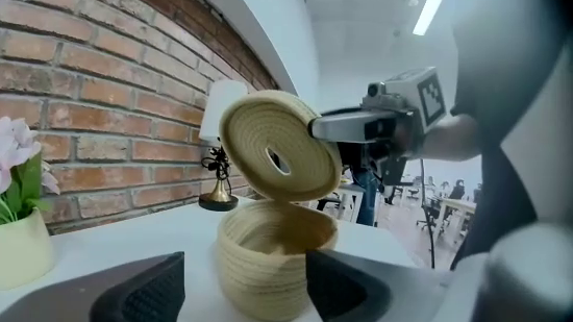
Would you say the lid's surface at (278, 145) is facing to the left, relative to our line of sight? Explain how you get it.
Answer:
Normal (right, down, forward): x=-0.19, y=0.60, z=-0.78
Result: yep
